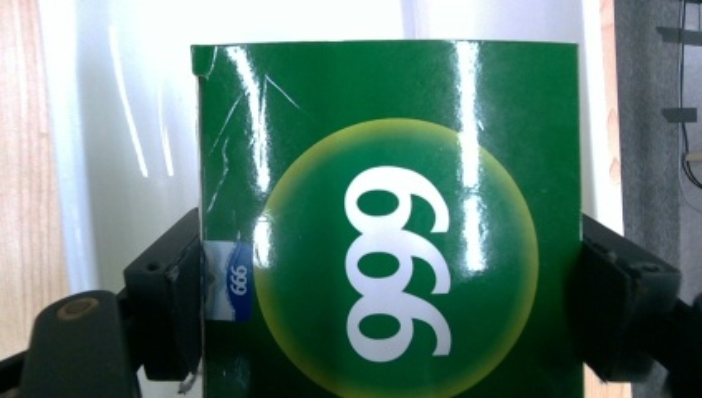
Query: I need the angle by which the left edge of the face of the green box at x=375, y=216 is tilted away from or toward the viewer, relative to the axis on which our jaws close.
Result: away by 1 degree
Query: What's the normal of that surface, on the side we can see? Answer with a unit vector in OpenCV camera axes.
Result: x=0.00, y=0.05, z=-1.00
